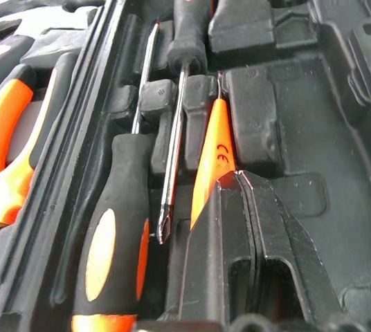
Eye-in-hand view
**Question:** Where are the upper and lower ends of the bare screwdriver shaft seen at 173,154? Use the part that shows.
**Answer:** 185,63 and 162,243

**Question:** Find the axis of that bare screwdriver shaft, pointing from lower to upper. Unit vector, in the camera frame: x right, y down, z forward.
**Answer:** [0.09, -0.89, 0.44]

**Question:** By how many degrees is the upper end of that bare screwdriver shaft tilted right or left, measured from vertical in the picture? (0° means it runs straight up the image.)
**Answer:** Right by 7°

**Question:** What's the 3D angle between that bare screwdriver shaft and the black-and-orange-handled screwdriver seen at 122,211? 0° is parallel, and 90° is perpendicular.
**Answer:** 4°

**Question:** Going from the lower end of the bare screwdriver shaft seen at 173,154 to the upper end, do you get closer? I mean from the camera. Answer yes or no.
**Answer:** No

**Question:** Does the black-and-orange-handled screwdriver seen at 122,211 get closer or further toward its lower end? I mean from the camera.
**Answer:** Closer

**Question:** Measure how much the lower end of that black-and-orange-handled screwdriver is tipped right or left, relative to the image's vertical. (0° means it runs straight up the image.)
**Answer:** Left by 11°

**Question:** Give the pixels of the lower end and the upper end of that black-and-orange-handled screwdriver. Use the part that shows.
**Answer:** 100,331 and 142,107

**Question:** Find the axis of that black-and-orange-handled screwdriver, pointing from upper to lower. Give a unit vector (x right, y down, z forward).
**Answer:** [-0.06, 0.86, -0.50]

